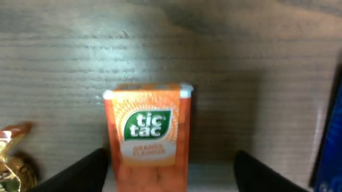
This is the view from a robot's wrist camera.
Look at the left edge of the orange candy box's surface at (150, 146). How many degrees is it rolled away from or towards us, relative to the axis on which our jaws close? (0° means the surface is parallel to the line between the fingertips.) 7 degrees towards.
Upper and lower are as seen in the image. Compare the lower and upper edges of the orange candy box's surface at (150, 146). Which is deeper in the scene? Lower.
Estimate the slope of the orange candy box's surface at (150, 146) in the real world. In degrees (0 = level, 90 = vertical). 1 degree.
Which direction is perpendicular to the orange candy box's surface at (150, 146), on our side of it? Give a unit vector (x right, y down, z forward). [0.08, 0.28, -0.96]
